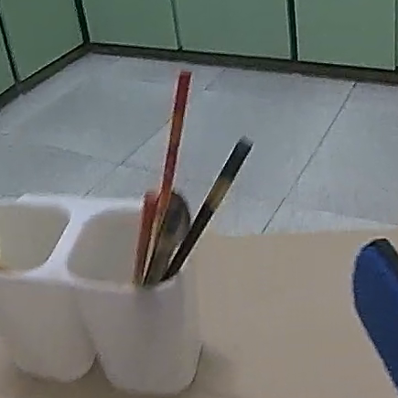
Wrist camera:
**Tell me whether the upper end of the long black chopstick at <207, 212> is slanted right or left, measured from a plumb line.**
Right.

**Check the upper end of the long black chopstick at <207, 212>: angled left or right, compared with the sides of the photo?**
Right.

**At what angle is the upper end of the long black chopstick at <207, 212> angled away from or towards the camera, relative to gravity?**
13° towards the camera.

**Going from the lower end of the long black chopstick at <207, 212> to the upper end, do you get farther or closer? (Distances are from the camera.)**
Closer.

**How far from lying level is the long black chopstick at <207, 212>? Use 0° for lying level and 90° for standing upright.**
62°.

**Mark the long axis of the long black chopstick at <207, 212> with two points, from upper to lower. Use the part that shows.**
<247, 138> and <164, 284>

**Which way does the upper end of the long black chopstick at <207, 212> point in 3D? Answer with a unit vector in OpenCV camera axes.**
x=0.34, y=-0.64, z=-0.69

